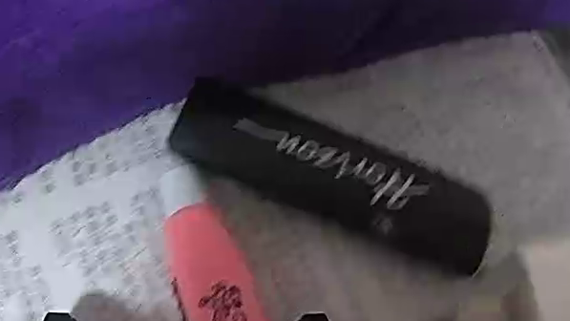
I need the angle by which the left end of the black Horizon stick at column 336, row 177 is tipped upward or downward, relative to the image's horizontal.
Up by 26°.
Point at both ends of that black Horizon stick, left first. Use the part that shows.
column 181, row 104 and column 488, row 253
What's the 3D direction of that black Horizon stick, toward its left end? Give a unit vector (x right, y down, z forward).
x=-0.90, y=-0.43, z=0.01
